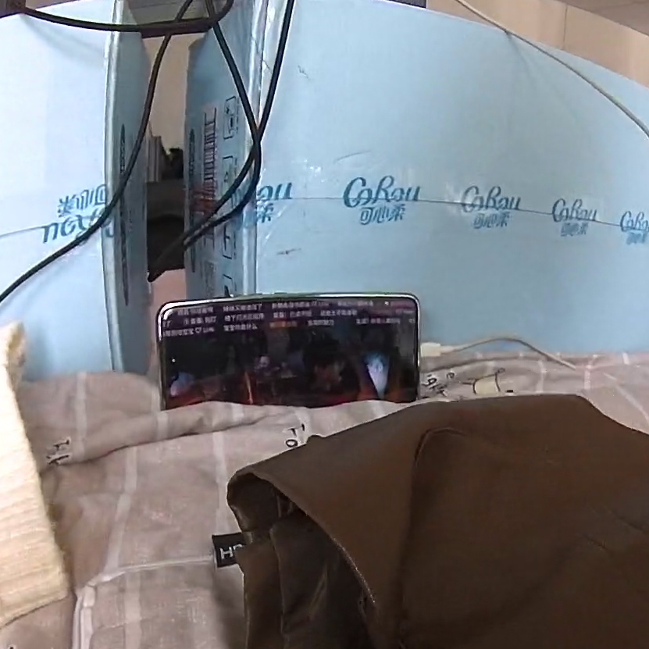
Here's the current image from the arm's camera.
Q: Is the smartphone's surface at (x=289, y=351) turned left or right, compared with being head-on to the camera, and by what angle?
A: 14 degrees right
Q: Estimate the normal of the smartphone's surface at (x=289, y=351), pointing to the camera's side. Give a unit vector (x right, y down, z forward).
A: [0.30, -0.04, -0.95]
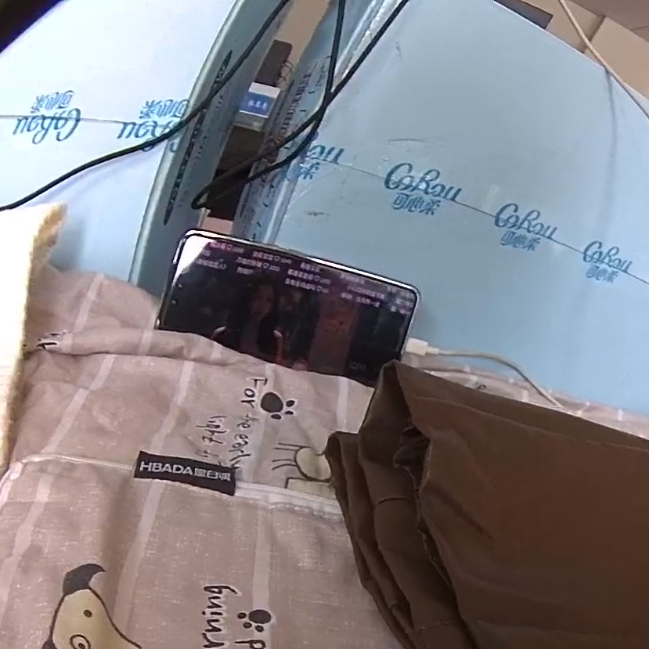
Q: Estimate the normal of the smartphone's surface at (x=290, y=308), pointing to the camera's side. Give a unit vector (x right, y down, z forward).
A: [0.21, 0.04, -0.98]
